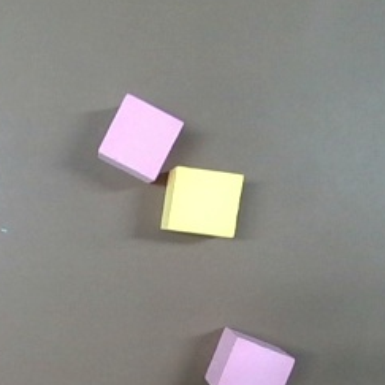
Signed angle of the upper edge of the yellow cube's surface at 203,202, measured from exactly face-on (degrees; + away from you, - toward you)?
2
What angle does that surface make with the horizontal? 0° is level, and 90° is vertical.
0 deg
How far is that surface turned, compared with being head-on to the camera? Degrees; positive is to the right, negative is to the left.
10
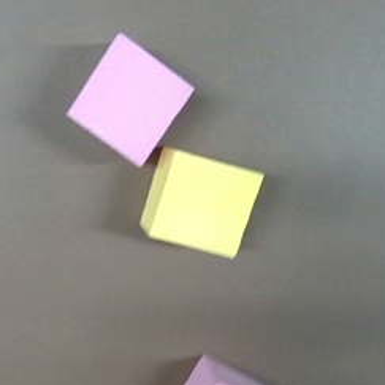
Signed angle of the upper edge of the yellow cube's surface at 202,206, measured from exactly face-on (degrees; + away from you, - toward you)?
-7
